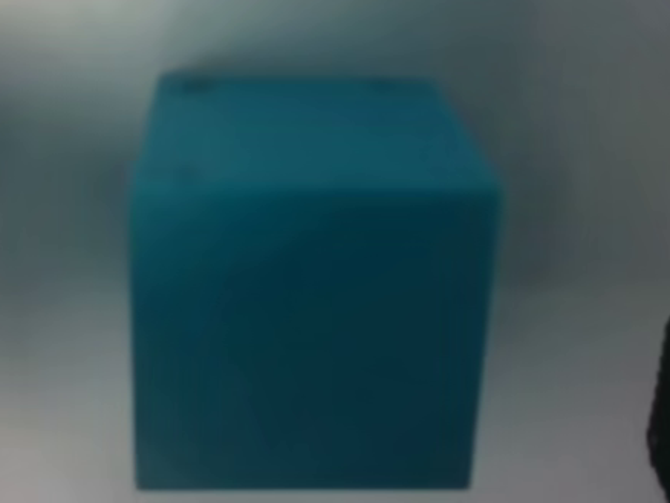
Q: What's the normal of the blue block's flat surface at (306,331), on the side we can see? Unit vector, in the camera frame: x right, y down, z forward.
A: x=0.15, y=0.38, z=-0.91
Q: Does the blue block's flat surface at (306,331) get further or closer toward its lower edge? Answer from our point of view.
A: further
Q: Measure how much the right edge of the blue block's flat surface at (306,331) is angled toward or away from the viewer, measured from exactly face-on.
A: away by 8°
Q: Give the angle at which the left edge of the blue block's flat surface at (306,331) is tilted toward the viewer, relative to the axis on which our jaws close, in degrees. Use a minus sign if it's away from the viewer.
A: 1
